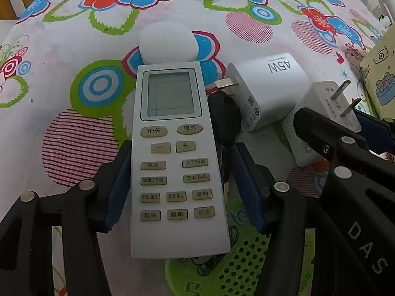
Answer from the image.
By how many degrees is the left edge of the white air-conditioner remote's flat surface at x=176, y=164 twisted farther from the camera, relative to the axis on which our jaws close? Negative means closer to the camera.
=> 2
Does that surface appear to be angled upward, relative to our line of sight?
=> Yep.
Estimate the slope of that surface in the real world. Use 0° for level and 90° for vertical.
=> 7°.
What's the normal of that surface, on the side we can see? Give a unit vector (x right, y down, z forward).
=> [0.03, -0.44, -0.90]
